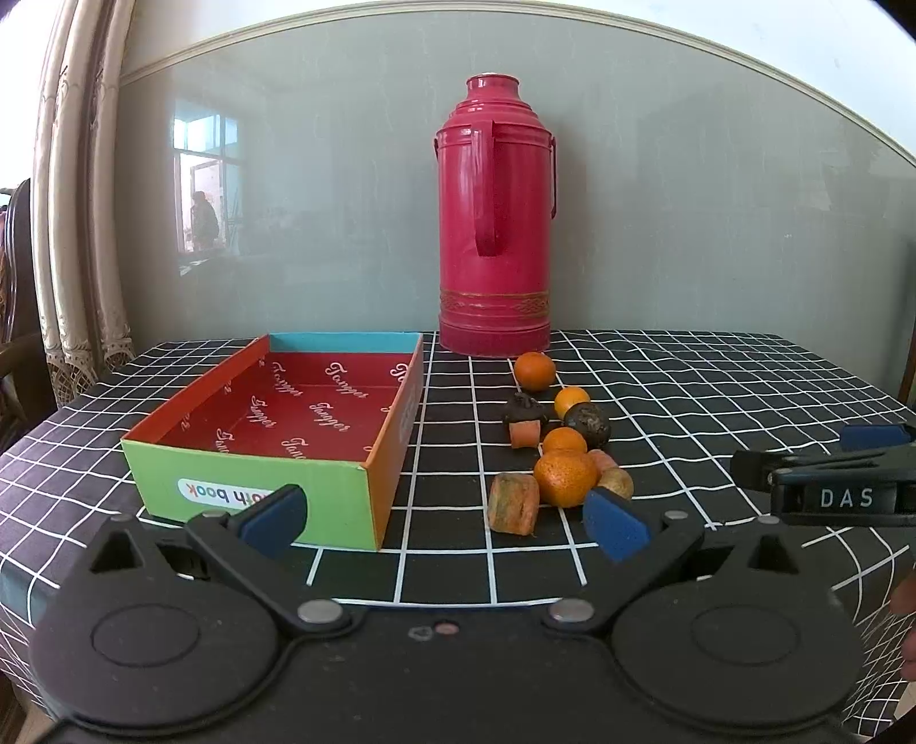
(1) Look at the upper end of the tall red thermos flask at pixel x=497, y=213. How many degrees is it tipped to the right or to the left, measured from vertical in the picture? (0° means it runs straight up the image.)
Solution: 3 deg right.
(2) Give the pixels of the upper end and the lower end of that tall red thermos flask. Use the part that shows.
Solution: x=501, y=73 and x=489, y=356
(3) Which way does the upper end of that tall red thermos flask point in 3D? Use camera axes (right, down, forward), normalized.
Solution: (0.04, -0.93, -0.38)
